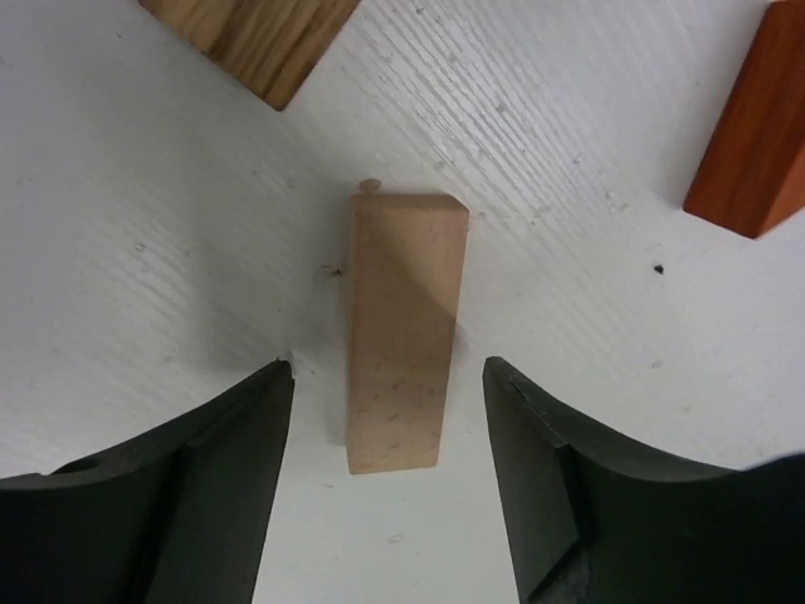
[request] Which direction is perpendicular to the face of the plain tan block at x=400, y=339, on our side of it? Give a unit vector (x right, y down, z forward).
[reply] x=0.22, y=0.46, z=-0.86
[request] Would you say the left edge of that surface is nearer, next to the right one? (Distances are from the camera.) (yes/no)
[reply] Yes
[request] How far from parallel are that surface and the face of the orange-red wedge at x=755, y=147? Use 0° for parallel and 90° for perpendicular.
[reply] 87 degrees
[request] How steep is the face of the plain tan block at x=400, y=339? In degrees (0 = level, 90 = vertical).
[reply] 1 degree
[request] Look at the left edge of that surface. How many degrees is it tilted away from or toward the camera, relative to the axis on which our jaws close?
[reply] 13 degrees toward
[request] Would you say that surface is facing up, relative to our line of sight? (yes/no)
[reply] No
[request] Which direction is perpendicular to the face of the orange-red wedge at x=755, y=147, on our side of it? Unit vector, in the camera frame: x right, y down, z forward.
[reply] x=-0.95, y=-0.01, z=-0.31
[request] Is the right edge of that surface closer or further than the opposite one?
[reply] Closer
